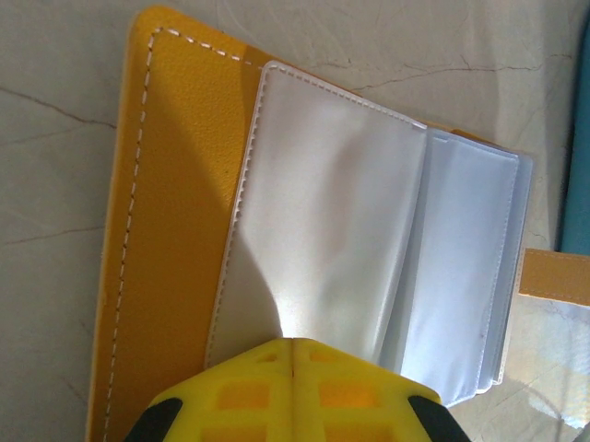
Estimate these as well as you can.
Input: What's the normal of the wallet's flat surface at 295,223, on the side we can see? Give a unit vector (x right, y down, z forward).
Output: x=0.53, y=0.17, z=-0.83
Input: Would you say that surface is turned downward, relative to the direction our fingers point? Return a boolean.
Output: False
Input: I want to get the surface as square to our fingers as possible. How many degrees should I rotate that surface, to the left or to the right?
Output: Turn it left by 32 deg
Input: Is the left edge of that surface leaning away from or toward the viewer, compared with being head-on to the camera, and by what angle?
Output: Toward by 33 deg
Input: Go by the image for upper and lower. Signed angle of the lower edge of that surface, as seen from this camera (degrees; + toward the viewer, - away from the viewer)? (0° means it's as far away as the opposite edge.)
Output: -12
